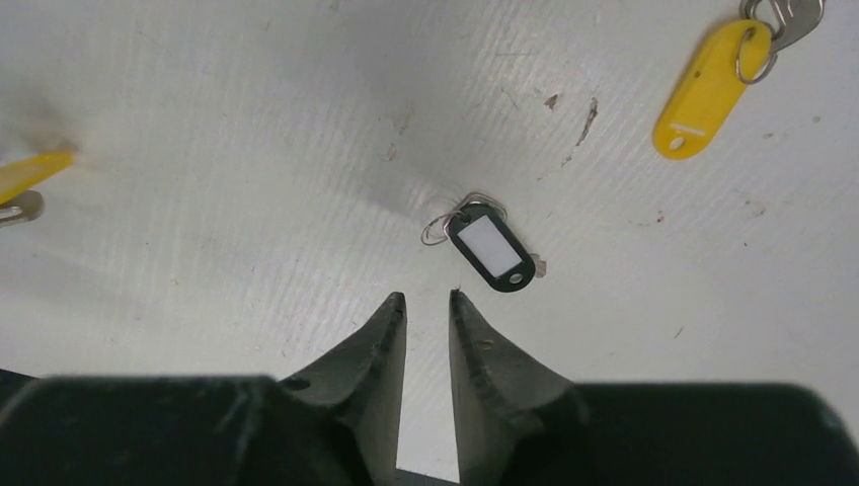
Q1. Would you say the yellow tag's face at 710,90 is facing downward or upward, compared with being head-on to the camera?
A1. down

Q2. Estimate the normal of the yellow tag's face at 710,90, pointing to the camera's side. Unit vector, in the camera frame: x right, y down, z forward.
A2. x=0.01, y=0.58, z=-0.81

